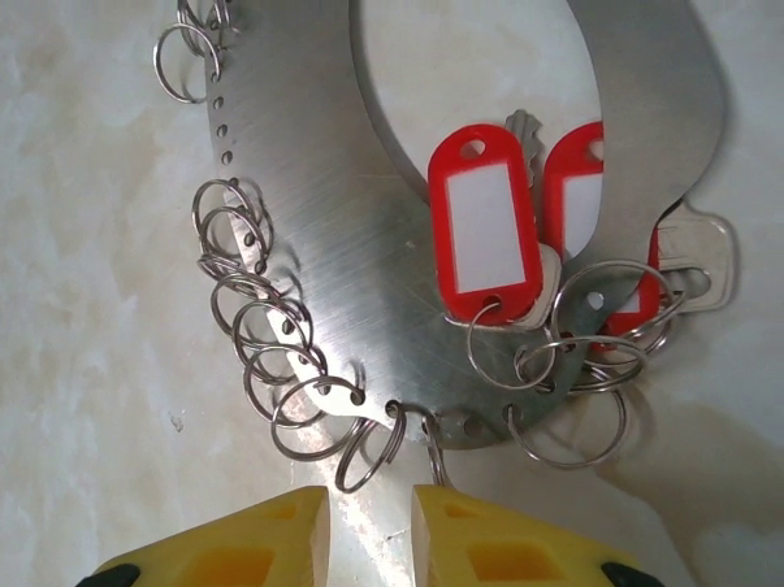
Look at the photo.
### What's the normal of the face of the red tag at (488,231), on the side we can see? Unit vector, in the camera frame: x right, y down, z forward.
x=-0.36, y=-0.23, z=-0.90

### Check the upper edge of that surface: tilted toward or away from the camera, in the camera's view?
away

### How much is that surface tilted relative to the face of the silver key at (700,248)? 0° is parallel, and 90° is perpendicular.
4 degrees

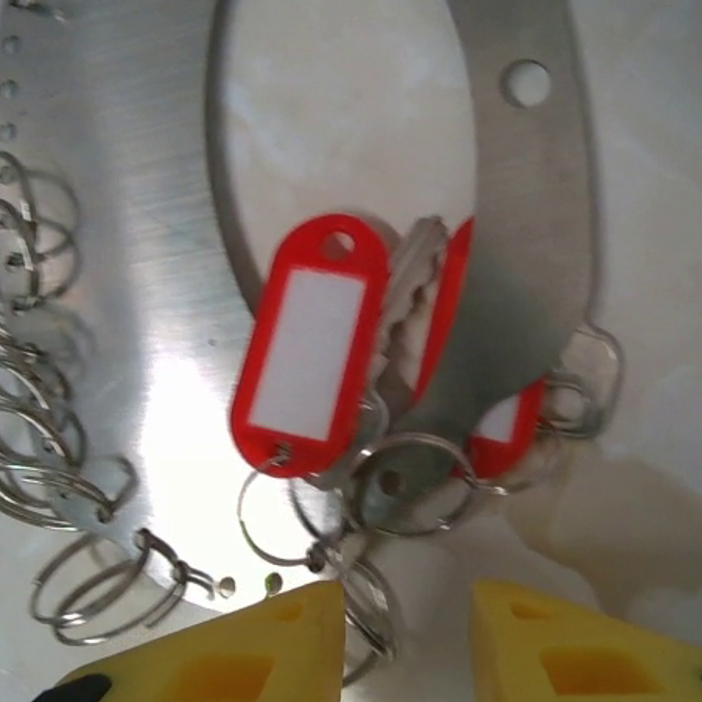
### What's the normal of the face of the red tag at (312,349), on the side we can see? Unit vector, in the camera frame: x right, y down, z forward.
x=-0.22, y=-0.28, z=-0.94

